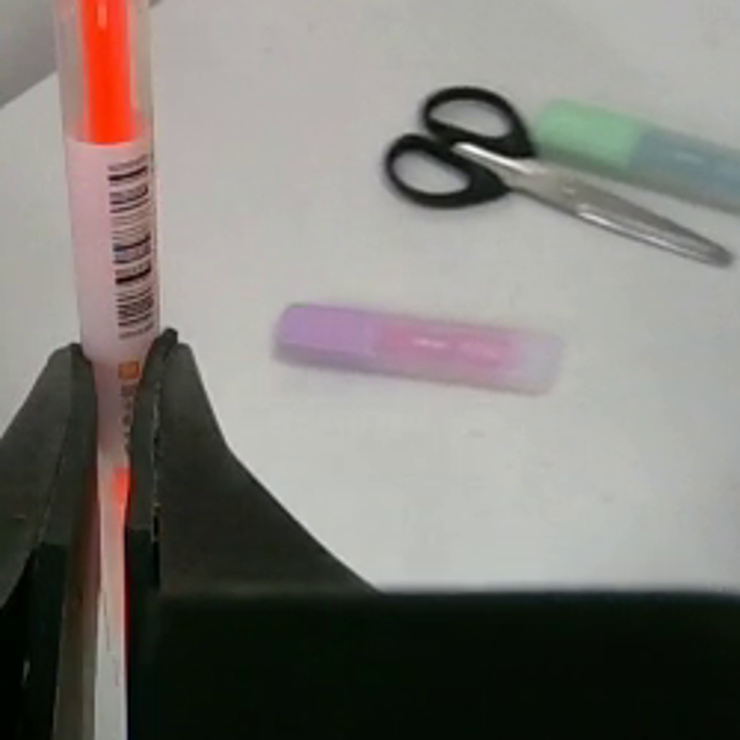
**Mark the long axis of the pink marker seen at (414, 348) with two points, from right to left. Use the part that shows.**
(559, 368) and (276, 329)

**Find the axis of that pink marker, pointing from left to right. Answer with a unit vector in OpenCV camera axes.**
x=0.93, y=0.13, z=-0.34

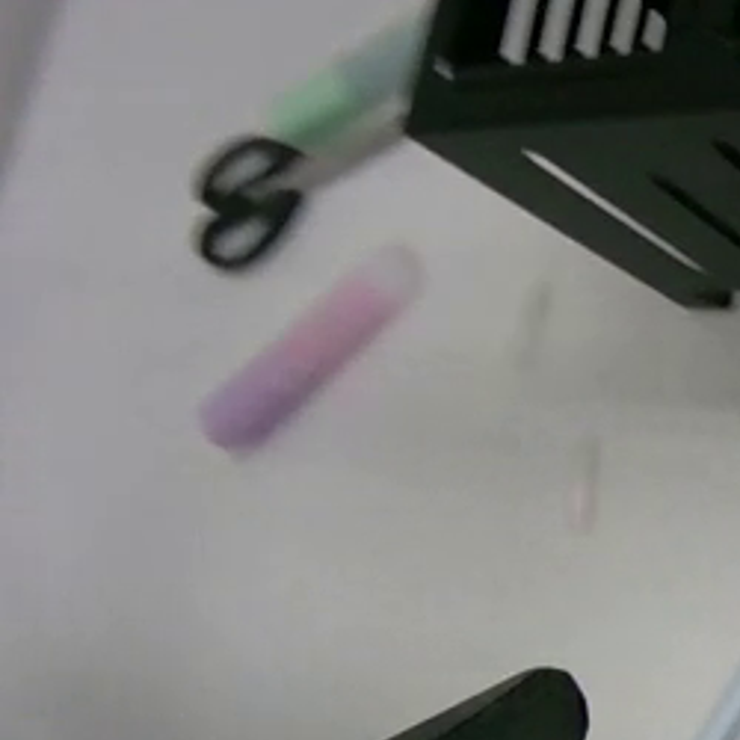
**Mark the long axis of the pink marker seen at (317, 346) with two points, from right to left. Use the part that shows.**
(417, 257) and (211, 440)

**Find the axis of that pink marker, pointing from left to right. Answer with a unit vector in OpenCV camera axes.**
x=0.66, y=-0.63, z=-0.40

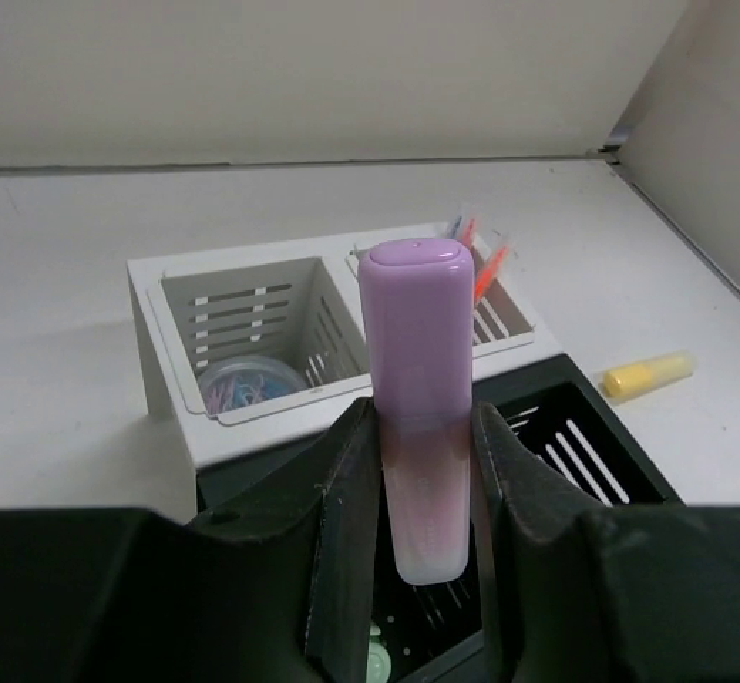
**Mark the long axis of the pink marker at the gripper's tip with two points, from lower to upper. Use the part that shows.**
(436, 583) and (412, 239)

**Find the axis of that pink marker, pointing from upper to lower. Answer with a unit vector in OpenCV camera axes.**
x=0.11, y=0.82, z=0.57

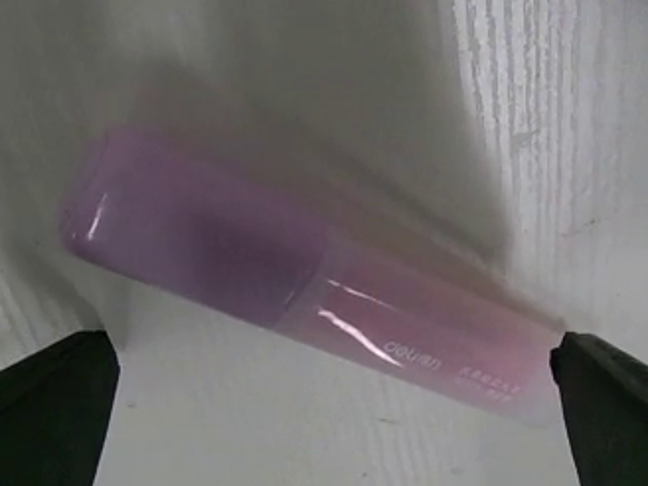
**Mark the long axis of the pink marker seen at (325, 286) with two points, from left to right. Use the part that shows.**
(81, 175) and (564, 395)

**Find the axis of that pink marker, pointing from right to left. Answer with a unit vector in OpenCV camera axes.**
x=-0.80, y=-0.39, z=-0.45

